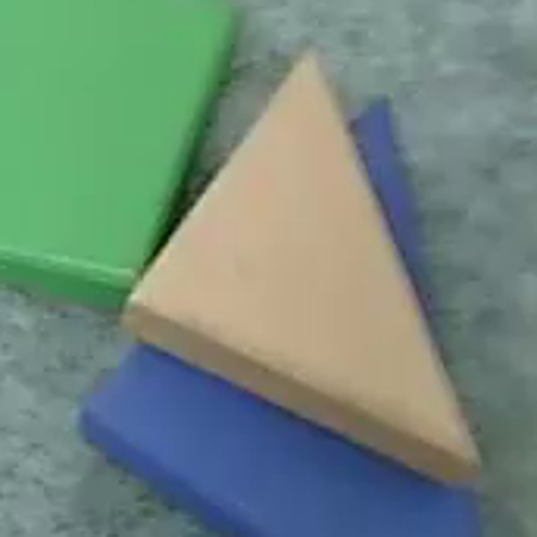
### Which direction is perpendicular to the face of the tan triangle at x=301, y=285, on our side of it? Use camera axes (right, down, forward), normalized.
(0.13, -0.46, -0.88)

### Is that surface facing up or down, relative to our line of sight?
Up

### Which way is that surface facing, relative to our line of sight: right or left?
Right

